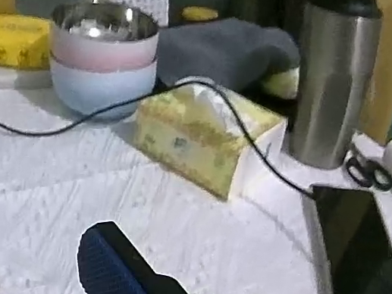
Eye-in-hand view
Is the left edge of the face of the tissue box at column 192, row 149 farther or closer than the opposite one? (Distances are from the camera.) Farther
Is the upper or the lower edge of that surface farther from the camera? Lower
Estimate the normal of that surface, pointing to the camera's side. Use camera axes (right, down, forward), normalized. x=-0.60, y=0.25, z=-0.76
